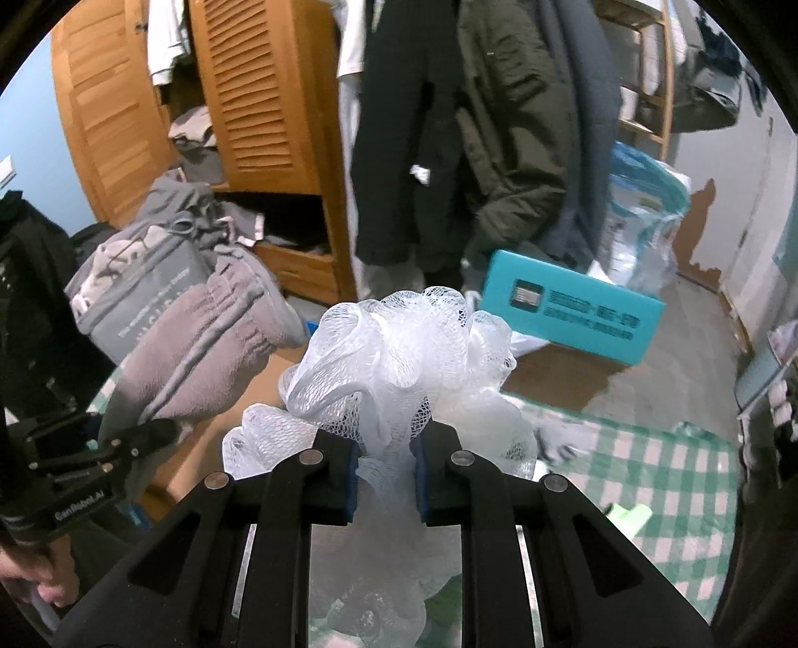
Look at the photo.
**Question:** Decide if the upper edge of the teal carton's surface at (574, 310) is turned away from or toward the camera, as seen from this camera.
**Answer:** Toward.

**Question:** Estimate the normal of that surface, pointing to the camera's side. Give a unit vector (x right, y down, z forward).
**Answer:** [-0.34, 0.43, -0.84]

